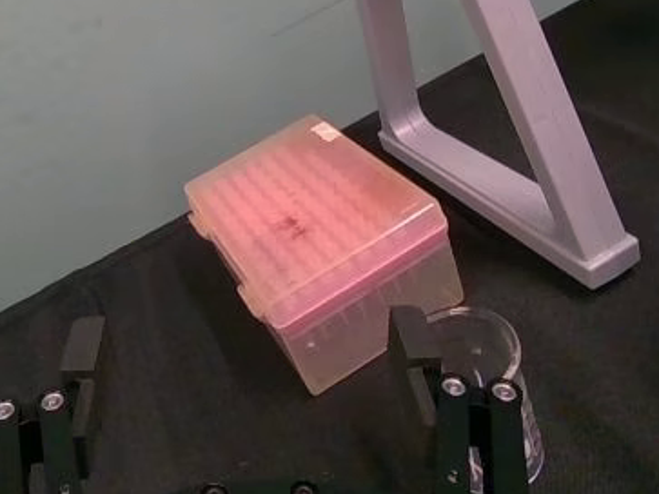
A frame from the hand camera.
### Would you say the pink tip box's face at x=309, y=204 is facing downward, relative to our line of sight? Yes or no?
no

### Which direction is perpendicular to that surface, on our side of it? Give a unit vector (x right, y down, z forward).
x=-0.40, y=-0.72, z=-0.57

